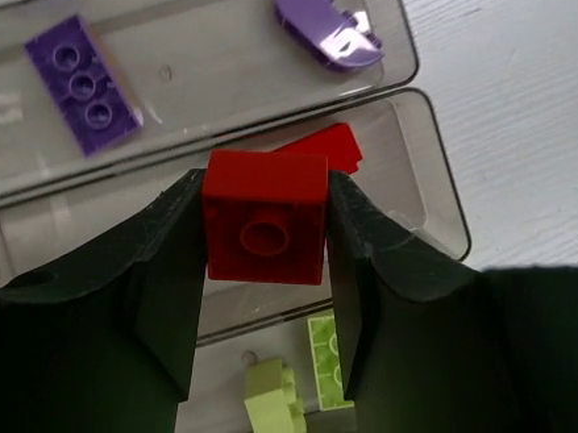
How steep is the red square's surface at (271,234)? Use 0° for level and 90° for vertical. 30°
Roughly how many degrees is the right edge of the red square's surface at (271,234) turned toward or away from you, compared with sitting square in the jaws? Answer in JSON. {"direction": "toward", "degrees": 1}
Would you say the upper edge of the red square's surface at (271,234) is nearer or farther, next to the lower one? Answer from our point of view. nearer
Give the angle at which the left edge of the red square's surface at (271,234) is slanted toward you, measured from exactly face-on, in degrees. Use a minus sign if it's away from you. -3
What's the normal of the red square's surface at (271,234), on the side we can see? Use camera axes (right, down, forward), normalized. (-0.02, 0.66, -0.75)
